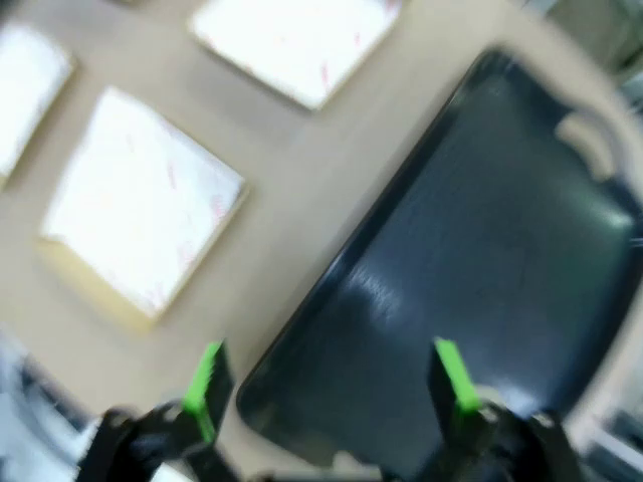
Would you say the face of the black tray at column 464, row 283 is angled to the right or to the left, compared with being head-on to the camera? to the right
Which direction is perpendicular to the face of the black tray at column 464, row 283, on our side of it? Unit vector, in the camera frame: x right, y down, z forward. x=0.08, y=0.01, z=-1.00
